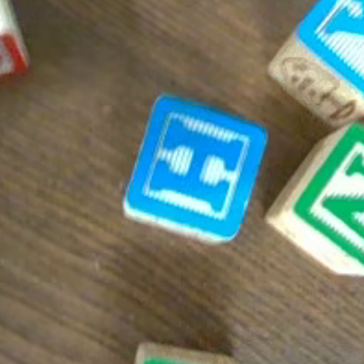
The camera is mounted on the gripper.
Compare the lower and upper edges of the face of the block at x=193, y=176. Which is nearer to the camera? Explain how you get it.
Normal (right, down, forward): x=0.09, y=-0.13, z=-0.99
Result: lower

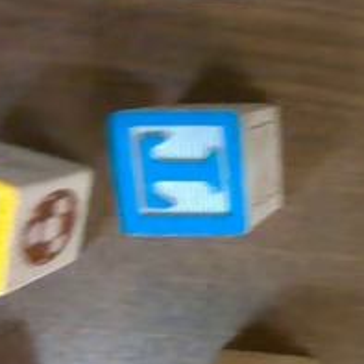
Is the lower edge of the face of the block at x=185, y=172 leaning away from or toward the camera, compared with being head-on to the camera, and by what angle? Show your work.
Normal (right, down, forward): x=-0.41, y=0.18, z=-0.89
Result: 11° away

